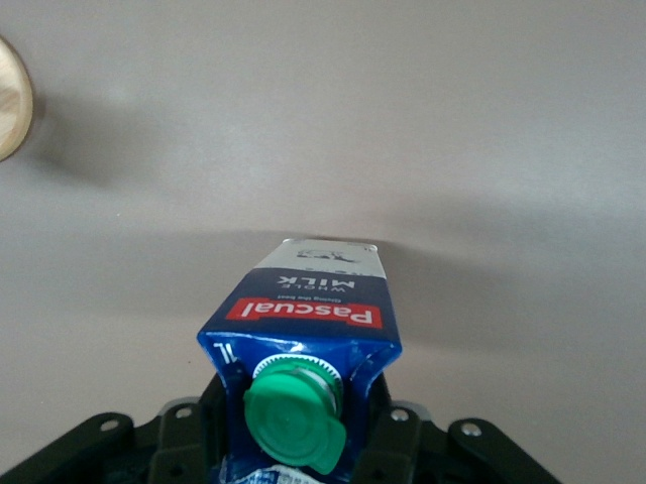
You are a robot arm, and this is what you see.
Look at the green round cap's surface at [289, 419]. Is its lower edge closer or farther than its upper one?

farther

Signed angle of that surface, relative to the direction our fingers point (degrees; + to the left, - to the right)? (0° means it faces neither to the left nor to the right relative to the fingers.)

13

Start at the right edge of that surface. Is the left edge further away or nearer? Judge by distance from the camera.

further away

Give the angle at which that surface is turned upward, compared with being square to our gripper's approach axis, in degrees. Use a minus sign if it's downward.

-2

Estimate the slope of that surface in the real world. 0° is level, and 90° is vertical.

10 degrees

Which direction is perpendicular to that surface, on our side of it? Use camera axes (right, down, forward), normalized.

x=-0.23, y=0.12, z=-0.97

